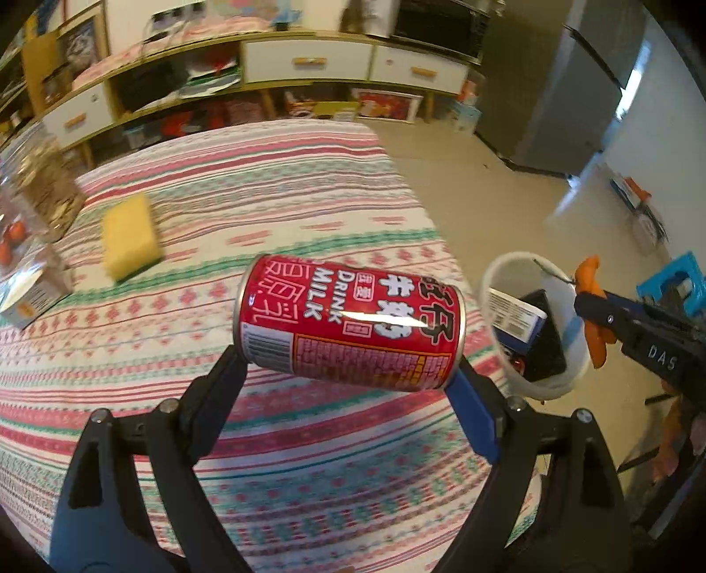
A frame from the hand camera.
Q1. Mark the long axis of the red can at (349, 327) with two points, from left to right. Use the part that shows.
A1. (234, 306) and (464, 341)

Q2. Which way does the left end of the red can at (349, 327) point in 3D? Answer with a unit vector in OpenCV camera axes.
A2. x=-0.99, y=-0.15, z=-0.02

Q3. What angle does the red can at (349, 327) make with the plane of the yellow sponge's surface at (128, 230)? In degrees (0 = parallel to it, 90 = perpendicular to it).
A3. 5 degrees

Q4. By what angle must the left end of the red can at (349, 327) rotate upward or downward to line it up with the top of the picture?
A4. turn it down by 9 degrees

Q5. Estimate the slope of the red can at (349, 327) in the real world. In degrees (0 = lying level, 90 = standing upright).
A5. 3 degrees

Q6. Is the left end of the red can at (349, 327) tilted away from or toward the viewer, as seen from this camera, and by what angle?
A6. toward by 2 degrees

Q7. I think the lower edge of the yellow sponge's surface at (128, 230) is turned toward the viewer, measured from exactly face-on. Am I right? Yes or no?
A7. yes

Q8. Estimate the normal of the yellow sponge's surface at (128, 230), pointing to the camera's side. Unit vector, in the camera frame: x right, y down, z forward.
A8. x=0.18, y=-0.47, z=-0.86

